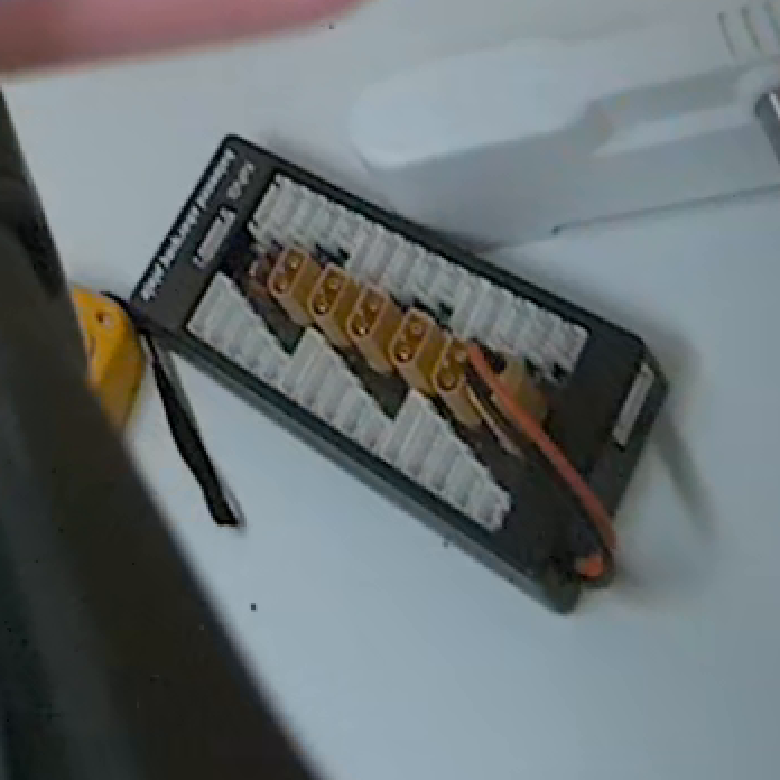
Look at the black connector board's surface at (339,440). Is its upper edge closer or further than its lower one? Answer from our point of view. further
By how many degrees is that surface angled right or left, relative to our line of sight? left by 25 degrees
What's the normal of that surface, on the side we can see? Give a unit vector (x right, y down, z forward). [-0.36, -0.43, -0.83]
